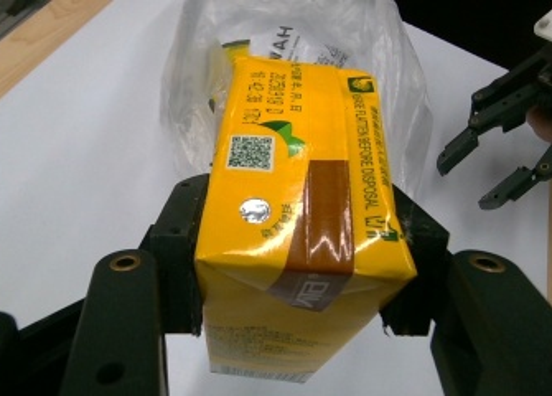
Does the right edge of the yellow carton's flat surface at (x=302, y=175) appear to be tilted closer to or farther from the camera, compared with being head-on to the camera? Farther
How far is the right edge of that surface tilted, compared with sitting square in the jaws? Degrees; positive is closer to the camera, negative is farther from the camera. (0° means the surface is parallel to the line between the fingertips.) -3
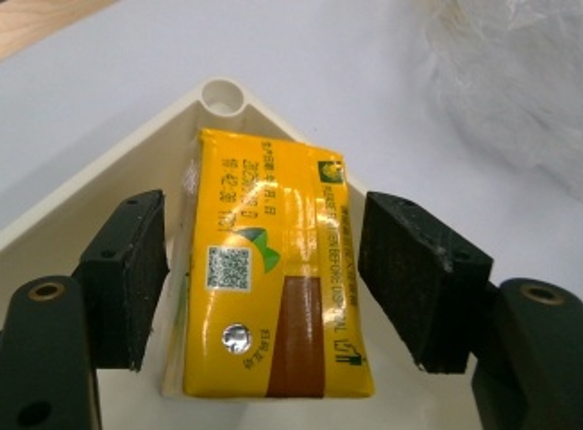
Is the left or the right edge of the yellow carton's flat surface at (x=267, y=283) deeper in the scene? Right
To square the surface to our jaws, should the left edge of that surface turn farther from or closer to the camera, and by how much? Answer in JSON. {"turn": "farther", "degrees": 7}
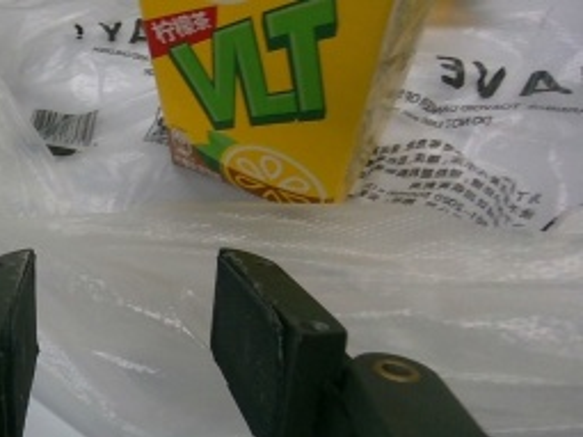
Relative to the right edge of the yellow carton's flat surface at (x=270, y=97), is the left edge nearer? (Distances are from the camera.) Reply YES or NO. NO
